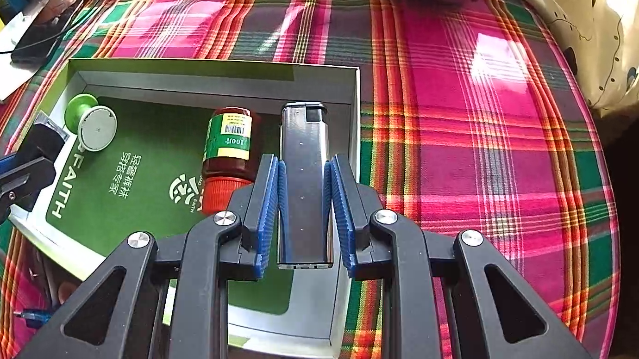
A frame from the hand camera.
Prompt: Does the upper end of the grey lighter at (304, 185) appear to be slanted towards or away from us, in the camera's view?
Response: away

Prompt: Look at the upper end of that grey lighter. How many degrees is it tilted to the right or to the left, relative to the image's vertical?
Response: 0 deg

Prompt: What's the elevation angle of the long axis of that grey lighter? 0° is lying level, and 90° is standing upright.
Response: 2 deg

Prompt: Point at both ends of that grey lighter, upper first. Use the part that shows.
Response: (303, 102) and (305, 268)

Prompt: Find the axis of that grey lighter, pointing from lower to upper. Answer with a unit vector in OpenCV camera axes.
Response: (-0.03, -0.95, 0.32)

